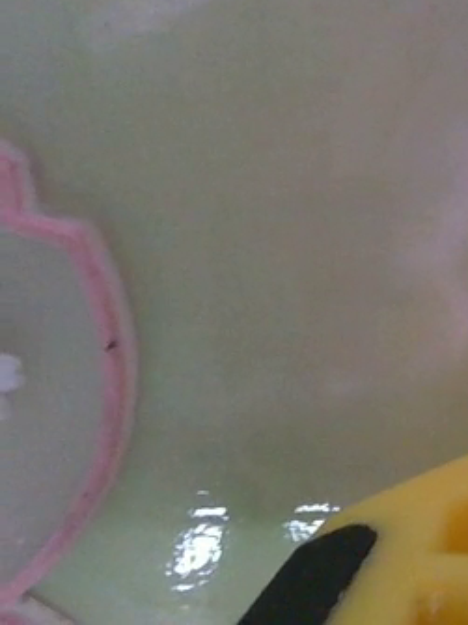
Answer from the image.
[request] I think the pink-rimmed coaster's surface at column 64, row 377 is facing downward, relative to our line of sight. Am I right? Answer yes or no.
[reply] Yes.
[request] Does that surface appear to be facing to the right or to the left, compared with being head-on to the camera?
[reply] Left.
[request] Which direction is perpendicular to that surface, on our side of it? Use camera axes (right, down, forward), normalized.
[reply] [-0.23, 0.41, -0.88]
